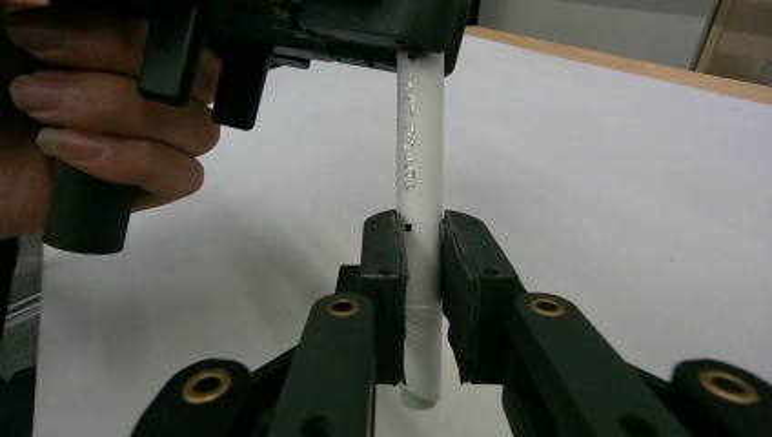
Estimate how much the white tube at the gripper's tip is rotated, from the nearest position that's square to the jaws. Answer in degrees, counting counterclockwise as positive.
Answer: 1
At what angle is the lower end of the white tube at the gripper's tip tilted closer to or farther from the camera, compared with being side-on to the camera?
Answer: closer to the camera by 4 degrees
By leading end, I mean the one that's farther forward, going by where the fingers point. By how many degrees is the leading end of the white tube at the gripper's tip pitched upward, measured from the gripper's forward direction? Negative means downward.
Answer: 68
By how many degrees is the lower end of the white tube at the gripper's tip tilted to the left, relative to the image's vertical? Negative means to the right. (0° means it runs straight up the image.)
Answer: -1
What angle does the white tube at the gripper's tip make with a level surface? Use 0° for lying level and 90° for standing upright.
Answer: 46 degrees
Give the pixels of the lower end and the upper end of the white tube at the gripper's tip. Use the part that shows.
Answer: (424, 407) and (420, 52)
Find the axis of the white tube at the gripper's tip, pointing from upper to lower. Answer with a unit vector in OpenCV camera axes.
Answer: x=0.00, y=1.00, z=-0.08
